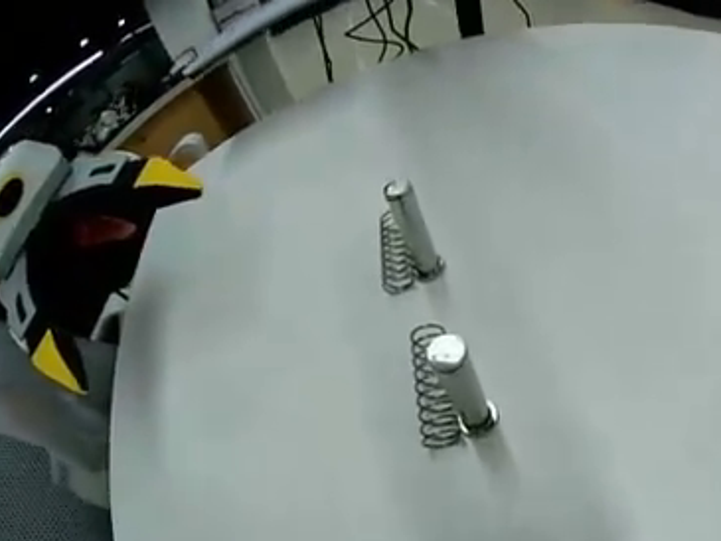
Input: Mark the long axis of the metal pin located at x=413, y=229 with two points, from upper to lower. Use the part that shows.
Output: x=394, y=180 and x=432, y=278
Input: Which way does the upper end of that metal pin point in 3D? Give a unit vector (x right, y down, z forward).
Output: x=-0.39, y=-0.62, z=-0.69
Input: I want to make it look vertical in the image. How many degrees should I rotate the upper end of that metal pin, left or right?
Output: turn it right by 21 deg
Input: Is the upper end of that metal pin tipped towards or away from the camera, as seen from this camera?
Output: towards the camera
